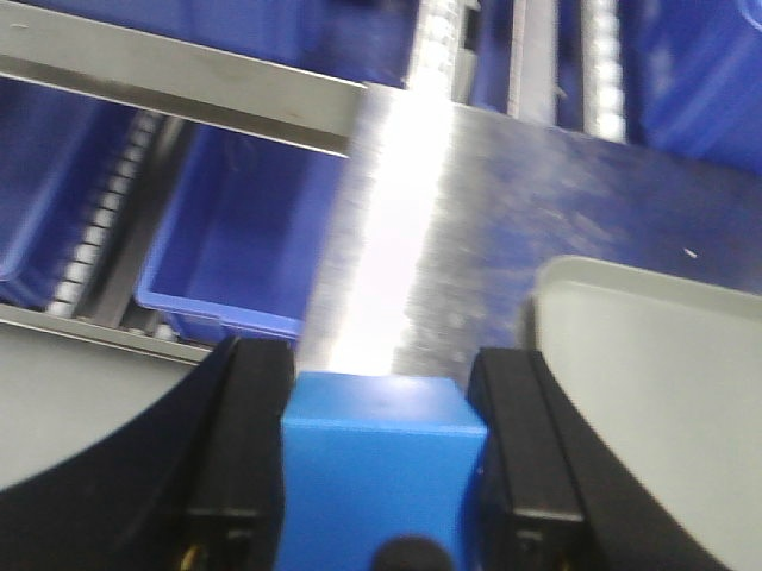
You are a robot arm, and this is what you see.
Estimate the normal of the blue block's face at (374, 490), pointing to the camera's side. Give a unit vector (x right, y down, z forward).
[0.06, 0.21, -0.98]

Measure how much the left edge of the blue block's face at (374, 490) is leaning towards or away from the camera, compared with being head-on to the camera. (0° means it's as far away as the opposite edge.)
Towards by 3°

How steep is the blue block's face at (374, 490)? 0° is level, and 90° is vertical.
45°

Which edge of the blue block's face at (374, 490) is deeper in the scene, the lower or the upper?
Lower

